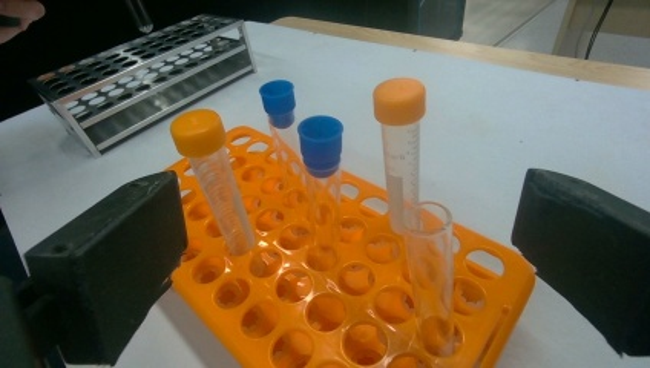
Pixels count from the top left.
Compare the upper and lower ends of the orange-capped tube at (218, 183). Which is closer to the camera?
the upper end

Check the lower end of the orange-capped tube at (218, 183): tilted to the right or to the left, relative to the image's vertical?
to the right

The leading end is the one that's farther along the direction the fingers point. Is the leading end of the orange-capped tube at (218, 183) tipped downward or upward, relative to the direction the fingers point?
downward

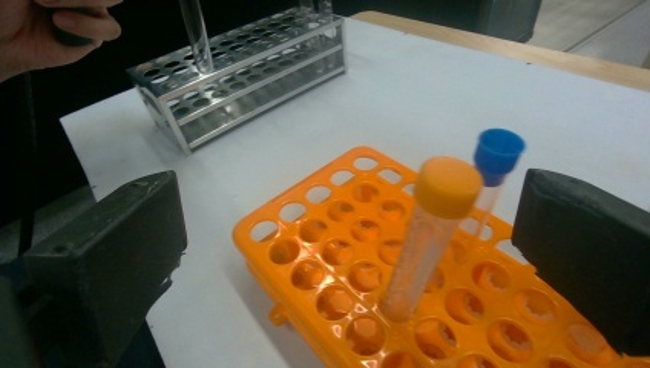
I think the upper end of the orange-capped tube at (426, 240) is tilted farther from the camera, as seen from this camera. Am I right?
nope

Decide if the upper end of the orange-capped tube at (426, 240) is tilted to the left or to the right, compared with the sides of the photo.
to the right

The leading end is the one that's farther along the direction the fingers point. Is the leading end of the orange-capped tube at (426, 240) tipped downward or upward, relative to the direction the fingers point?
downward

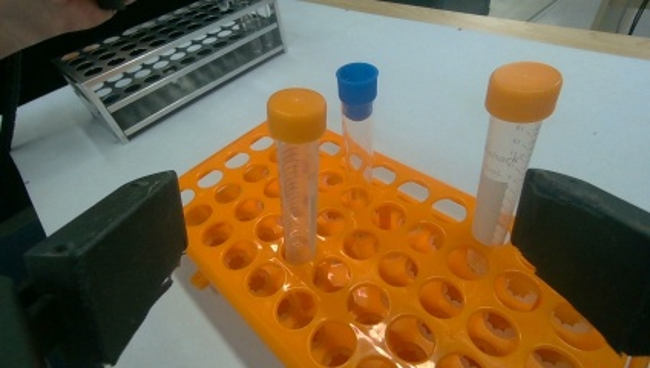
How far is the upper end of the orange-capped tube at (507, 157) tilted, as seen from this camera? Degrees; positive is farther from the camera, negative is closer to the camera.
-44

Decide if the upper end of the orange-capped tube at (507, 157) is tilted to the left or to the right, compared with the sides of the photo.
to the right

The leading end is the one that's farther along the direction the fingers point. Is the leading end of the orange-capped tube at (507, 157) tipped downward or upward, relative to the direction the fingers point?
downward

